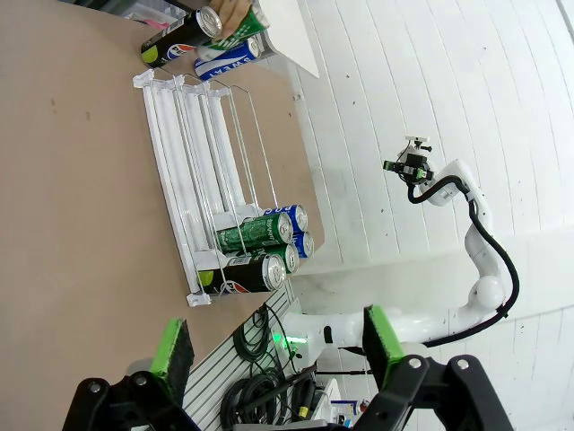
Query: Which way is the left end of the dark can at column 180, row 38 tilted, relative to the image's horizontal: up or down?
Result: Down.
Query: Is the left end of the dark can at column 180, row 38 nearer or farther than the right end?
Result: Farther.
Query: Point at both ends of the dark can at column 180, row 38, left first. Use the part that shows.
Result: column 144, row 61 and column 218, row 17
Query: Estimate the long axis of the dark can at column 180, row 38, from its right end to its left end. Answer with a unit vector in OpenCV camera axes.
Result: [-0.90, 0.19, 0.40]
